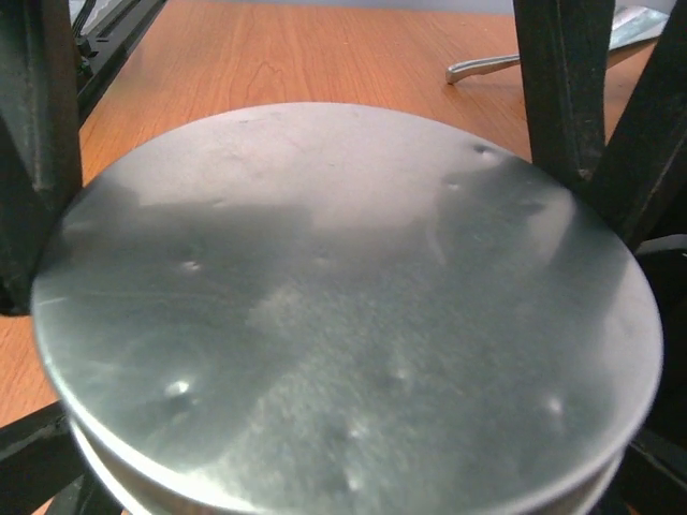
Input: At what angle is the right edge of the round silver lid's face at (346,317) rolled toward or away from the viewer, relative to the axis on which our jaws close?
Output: Away from the viewer by 4°
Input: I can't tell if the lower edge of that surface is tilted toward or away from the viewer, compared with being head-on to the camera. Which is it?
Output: Toward the viewer
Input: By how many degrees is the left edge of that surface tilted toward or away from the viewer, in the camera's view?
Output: Toward the viewer by 5°
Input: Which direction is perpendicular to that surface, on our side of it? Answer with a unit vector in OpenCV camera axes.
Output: (0.07, -0.71, -0.70)
